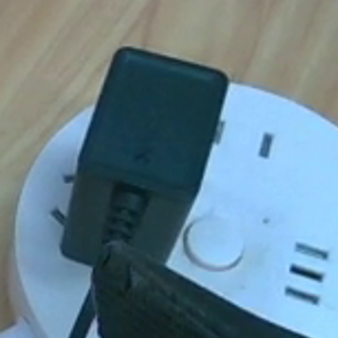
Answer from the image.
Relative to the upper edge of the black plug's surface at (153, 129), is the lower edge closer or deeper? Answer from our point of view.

Closer

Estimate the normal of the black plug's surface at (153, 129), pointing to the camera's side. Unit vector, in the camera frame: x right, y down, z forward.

(0.17, -0.46, -0.87)

